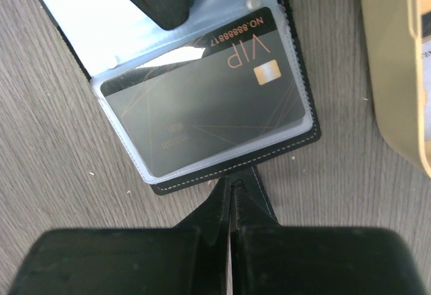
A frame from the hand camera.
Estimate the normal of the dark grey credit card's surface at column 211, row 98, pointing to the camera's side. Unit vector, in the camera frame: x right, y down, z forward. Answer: [-0.01, 0.38, -0.92]
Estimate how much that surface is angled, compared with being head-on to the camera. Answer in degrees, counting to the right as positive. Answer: -2
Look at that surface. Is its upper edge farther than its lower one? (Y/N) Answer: N
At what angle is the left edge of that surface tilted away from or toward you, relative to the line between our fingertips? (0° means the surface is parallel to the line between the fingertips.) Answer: 3 degrees toward
